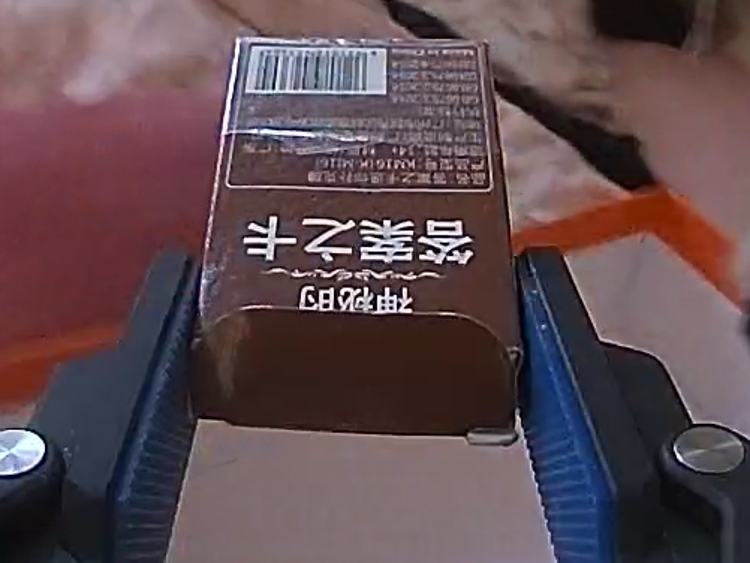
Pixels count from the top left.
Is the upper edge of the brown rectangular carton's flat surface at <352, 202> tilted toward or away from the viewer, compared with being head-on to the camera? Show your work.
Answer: Normal (right, down, forward): x=0.02, y=-0.55, z=-0.84
Result: away from the viewer
